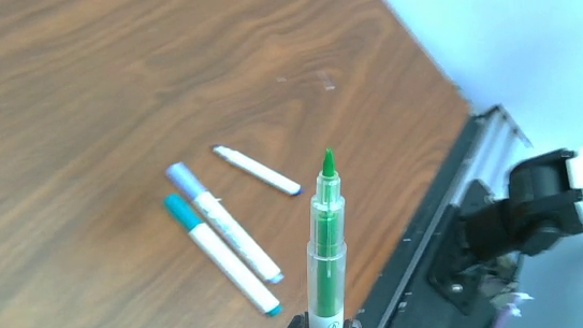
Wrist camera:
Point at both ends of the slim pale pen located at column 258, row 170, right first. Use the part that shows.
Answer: column 300, row 193 and column 213, row 146
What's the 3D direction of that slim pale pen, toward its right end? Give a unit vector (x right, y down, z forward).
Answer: (0.86, 0.47, 0.22)
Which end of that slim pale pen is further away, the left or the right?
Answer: Right
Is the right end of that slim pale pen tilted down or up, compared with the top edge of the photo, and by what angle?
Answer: 28° down
